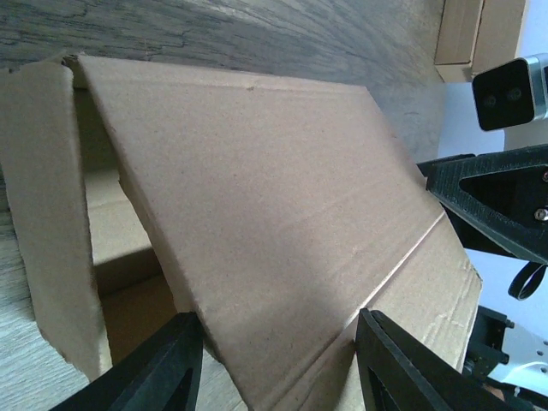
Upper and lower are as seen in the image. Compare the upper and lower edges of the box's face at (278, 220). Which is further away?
Upper
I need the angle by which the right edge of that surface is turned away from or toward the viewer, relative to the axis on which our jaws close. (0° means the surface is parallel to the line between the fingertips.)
Away by 41°
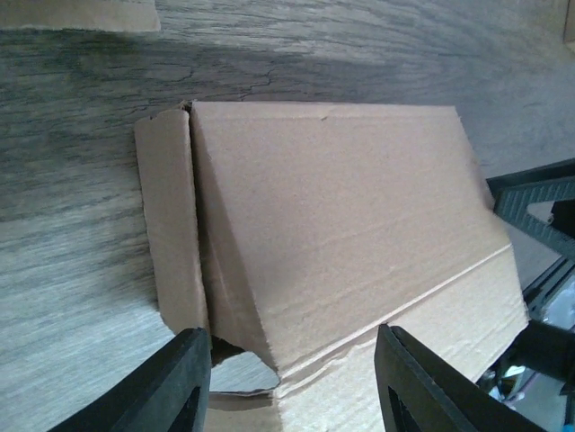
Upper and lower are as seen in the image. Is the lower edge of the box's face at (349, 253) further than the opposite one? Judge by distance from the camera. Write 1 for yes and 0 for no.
0
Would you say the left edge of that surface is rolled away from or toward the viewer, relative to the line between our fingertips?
Toward
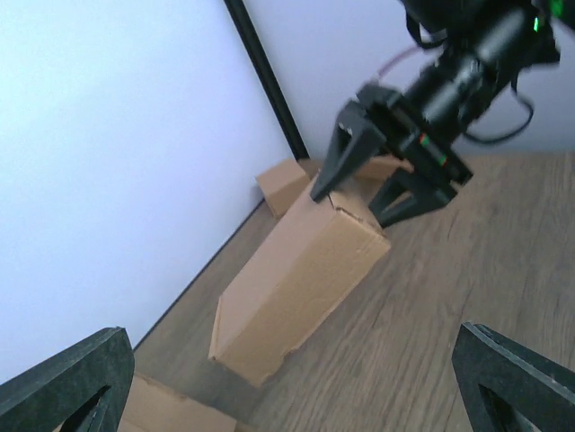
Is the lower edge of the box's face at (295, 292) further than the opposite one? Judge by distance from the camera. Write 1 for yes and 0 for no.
1
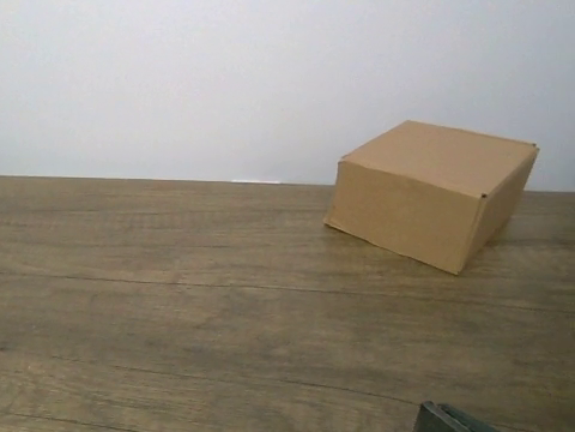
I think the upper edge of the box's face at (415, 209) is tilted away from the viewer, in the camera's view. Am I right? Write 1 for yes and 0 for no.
0
